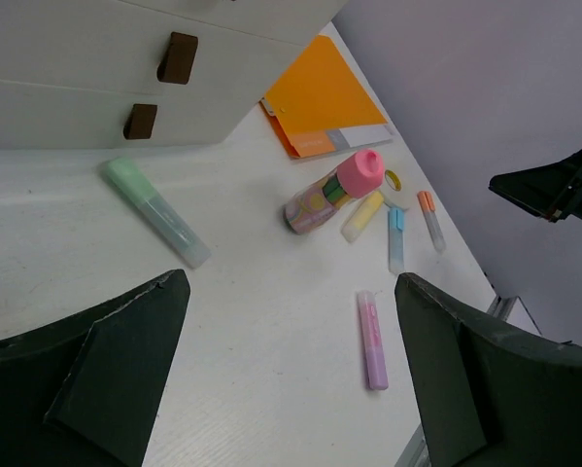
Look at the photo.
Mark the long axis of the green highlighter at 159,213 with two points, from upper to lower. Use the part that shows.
110,160 and 203,261

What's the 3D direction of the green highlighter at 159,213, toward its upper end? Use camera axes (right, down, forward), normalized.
[-0.63, -0.75, -0.21]

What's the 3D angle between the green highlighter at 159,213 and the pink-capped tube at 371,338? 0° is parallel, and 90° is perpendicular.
59 degrees

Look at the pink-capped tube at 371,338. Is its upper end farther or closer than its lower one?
farther

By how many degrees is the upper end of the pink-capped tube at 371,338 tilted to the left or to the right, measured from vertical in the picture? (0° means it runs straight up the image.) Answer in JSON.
{"direction": "left", "degrees": 8}

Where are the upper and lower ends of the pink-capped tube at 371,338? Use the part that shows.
364,290 and 379,390

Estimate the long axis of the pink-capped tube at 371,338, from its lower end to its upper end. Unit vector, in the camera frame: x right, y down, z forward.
[-0.03, -0.82, 0.57]

